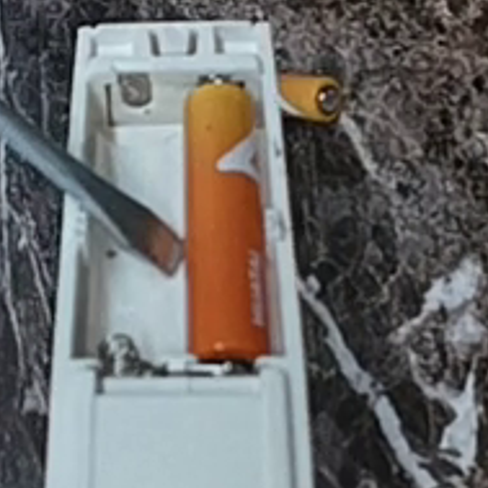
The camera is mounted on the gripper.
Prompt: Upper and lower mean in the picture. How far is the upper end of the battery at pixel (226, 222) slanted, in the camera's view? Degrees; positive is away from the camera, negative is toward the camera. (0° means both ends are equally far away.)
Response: 35

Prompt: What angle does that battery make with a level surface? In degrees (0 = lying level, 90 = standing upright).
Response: 20°

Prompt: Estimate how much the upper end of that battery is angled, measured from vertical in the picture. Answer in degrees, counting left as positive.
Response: 3

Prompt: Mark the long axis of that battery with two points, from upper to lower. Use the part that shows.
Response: (219, 81) and (232, 363)

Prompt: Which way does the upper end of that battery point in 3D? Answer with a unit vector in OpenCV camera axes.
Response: x=-0.05, y=-0.84, z=0.53

